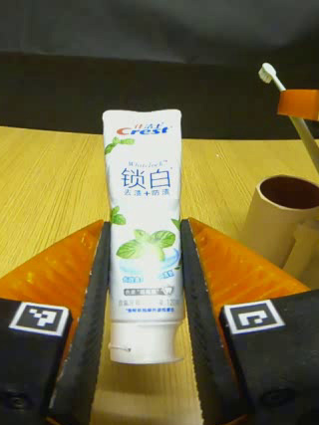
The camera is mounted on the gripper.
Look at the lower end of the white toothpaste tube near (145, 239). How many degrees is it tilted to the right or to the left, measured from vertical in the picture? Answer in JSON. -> {"direction": "none", "degrees": 0}
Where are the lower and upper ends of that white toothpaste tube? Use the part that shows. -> (145, 364) and (145, 110)
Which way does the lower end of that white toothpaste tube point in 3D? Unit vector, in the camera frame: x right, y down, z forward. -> [0.01, 1.00, -0.07]
